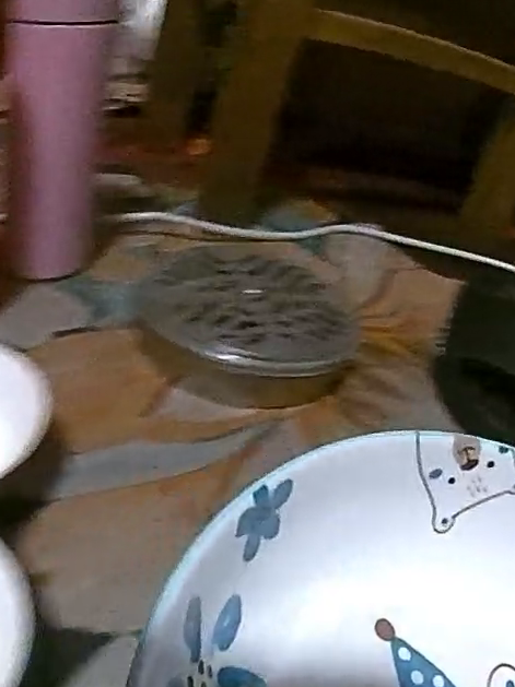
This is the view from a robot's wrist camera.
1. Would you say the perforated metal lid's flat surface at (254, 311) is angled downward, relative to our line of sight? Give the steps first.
Normal (right, down, forward): (0.24, -0.78, -0.58)
Result: no
